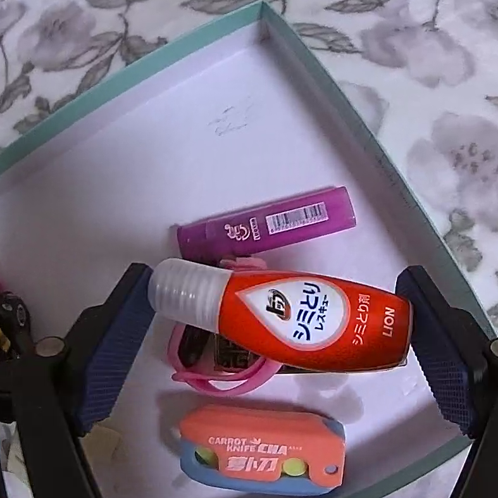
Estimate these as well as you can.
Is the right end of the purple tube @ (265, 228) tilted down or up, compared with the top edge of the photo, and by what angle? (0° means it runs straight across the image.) Up by 14°
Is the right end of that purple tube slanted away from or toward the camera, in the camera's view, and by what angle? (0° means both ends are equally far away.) Toward by 4°
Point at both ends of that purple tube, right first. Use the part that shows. (352, 204) and (177, 249)
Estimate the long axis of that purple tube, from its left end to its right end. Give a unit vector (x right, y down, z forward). [0.96, -0.24, -0.12]
